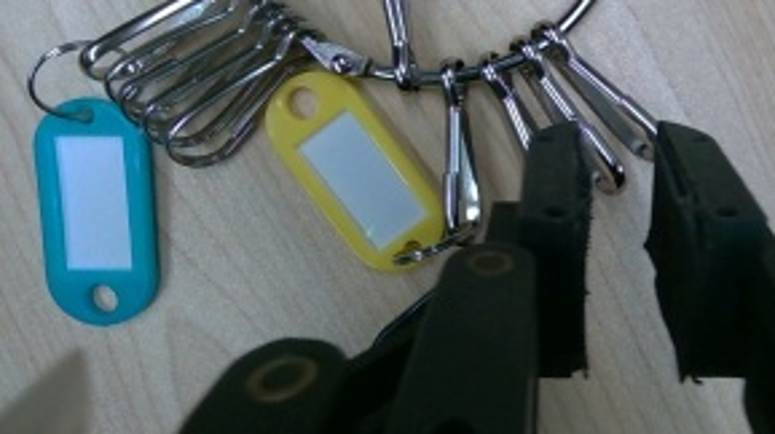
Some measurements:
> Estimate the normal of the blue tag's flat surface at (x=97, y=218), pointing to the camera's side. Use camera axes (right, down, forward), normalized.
(-0.21, 0.20, -0.96)
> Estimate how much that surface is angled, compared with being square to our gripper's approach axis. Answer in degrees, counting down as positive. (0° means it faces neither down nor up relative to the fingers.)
-14
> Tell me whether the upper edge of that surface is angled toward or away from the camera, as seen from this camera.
Toward.
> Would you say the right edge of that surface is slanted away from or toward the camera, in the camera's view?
Toward.
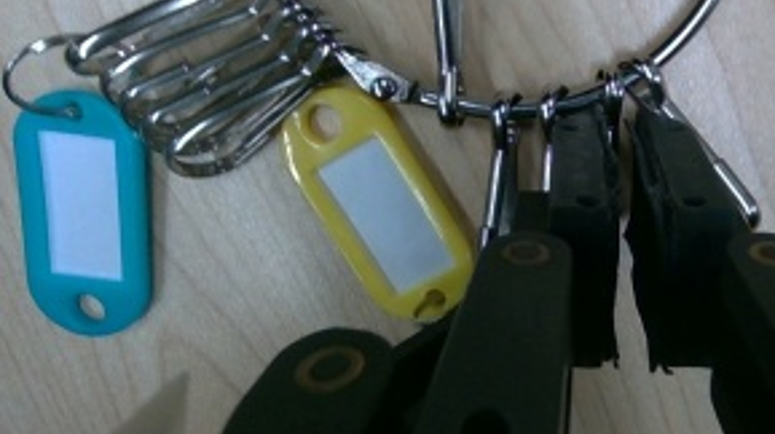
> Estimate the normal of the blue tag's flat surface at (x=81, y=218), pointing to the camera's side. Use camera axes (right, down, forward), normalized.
(-0.24, 0.35, -0.91)
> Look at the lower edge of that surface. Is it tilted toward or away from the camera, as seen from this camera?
Away.
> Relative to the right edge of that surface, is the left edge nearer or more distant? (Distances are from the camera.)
More distant.
